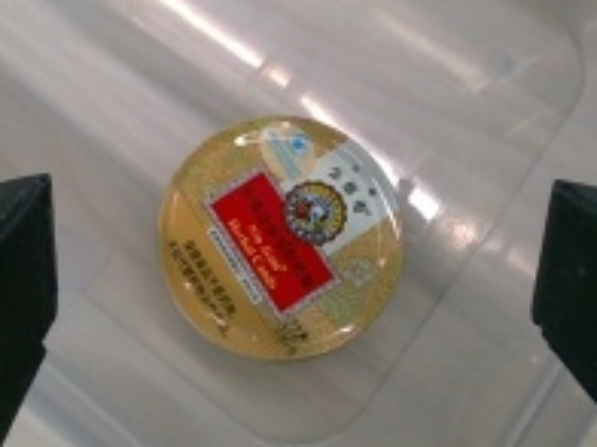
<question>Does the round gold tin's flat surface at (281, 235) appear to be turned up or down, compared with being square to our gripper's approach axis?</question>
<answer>up</answer>
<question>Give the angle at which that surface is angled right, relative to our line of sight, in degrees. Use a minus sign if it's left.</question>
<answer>5</answer>
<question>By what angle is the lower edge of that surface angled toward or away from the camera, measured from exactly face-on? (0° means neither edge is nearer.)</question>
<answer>6° toward the camera</answer>
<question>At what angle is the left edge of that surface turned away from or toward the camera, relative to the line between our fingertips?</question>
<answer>0°</answer>
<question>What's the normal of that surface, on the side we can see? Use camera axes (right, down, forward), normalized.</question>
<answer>[0.10, -0.12, -0.99]</answer>
